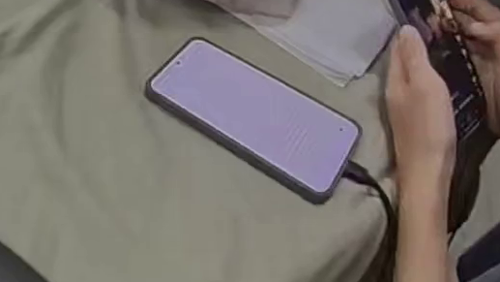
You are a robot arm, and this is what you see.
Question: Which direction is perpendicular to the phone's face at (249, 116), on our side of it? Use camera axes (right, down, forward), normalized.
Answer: [0.28, -0.61, -0.74]

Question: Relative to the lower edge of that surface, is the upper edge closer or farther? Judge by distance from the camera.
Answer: farther

